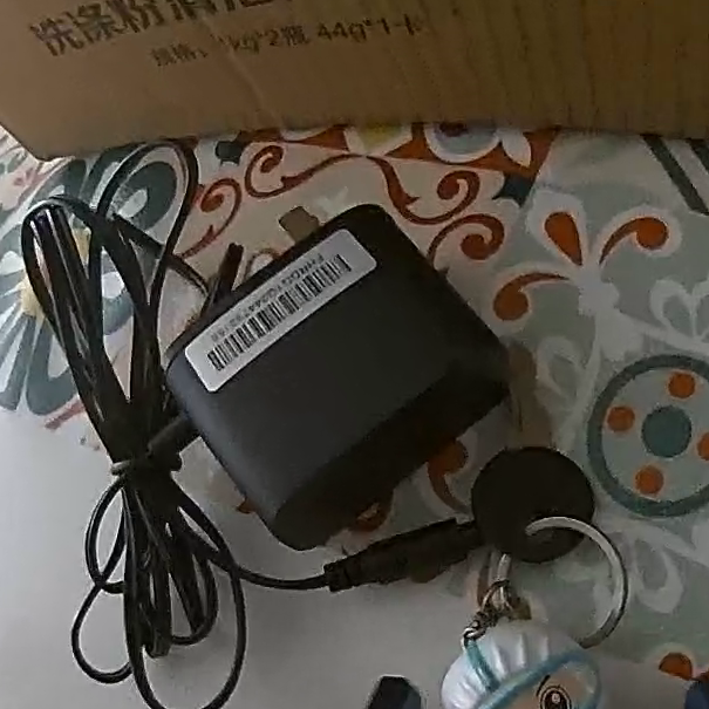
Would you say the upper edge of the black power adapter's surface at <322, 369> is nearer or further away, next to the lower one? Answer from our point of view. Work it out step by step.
Normal (right, down, forward): [-0.22, -0.41, -0.88]
Result: Further away
